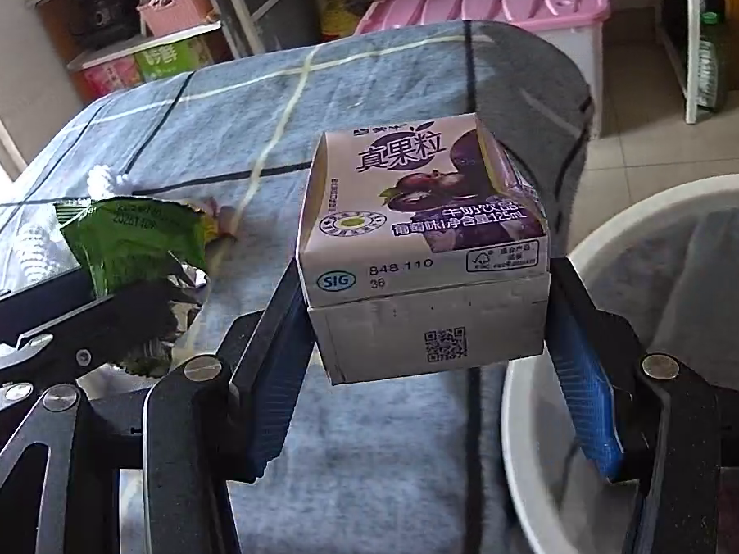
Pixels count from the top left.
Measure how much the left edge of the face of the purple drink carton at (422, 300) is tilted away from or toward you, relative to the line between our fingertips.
5° toward me

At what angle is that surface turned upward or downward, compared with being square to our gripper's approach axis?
5° downward

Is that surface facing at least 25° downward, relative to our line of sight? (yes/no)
yes

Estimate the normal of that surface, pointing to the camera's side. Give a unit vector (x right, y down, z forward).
[-0.02, 0.57, -0.82]

